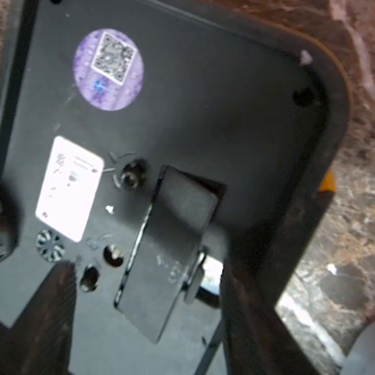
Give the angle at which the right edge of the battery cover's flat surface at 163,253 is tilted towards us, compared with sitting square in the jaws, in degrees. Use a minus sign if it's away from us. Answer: 21
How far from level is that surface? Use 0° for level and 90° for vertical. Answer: 3 degrees.
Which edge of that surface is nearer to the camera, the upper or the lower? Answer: Upper.
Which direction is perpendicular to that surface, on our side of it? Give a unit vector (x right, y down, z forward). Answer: (-0.25, 0.41, -0.88)
